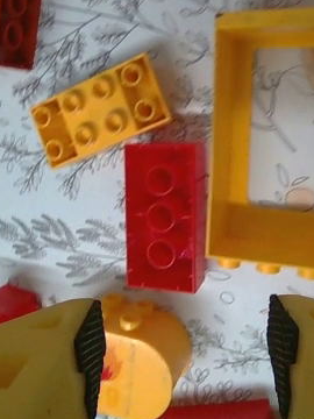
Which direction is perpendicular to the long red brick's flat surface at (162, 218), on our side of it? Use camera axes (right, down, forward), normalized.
(-0.36, 0.14, -0.92)
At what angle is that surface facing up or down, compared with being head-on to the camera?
down by 10°
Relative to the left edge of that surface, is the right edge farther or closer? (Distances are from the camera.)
closer
